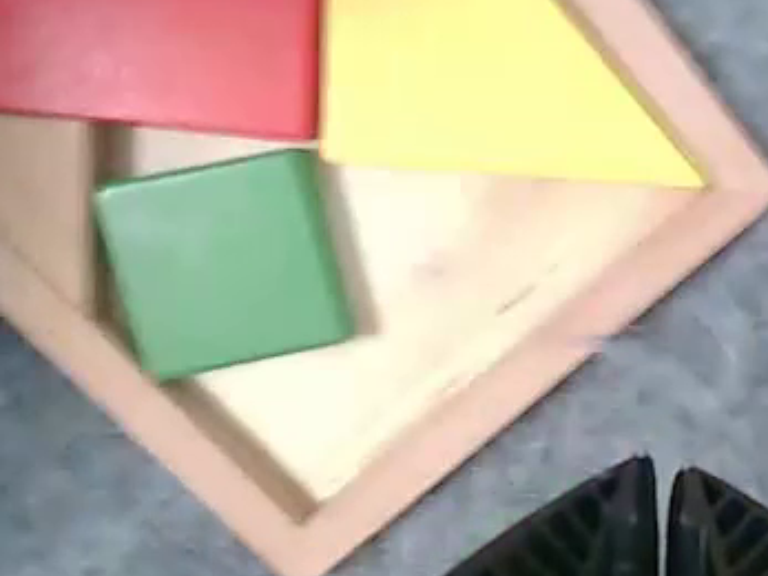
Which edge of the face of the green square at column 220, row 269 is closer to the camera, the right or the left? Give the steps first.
Normal (right, down, forward): (-0.18, 0.14, -0.97)
Result: right
